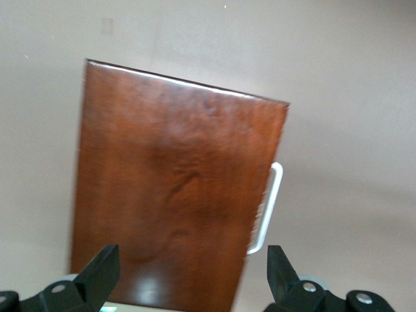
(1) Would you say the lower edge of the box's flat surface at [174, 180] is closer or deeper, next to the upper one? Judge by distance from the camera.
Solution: deeper
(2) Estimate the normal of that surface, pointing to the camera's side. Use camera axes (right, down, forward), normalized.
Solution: (0.04, 0.23, -0.97)
